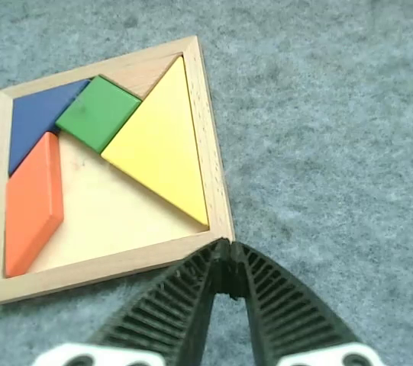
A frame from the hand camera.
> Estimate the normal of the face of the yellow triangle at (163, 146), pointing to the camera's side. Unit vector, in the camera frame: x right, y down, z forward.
(-0.26, -0.33, -0.91)
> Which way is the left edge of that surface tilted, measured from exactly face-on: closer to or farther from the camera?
farther from the camera
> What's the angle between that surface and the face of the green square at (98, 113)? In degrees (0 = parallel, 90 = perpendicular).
2 deg
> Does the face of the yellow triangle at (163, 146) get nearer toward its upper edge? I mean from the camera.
no
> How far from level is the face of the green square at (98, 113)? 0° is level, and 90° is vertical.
1 deg
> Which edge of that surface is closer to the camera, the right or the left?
the right edge
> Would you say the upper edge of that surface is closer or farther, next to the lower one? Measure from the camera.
farther
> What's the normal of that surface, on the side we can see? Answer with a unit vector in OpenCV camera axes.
(-0.28, -0.34, -0.90)
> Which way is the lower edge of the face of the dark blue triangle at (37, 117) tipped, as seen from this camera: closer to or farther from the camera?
closer to the camera
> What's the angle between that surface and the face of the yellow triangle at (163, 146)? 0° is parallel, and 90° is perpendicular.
2 deg
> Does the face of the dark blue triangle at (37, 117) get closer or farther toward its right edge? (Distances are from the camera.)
closer
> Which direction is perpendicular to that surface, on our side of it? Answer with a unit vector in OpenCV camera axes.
(-0.29, -0.33, -0.90)
